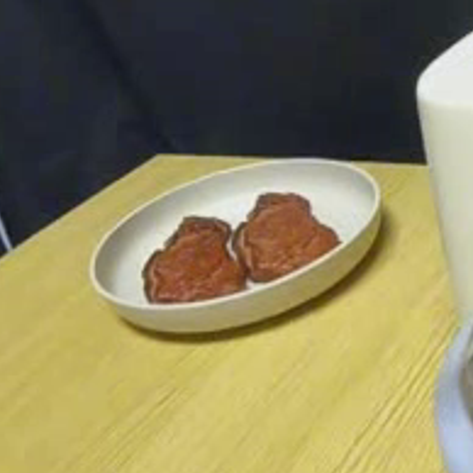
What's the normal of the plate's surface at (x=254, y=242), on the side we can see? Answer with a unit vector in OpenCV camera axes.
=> [-0.27, -0.83, -0.48]
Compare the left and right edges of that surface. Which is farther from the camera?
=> Left.
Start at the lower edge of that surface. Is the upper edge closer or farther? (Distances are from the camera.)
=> Farther.
